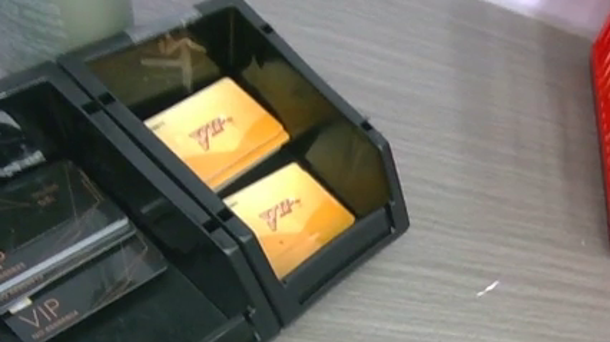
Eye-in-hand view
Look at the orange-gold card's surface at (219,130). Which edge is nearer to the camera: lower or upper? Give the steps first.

Normal (right, down, forward): (0.18, -0.56, -0.81)
Result: Lower

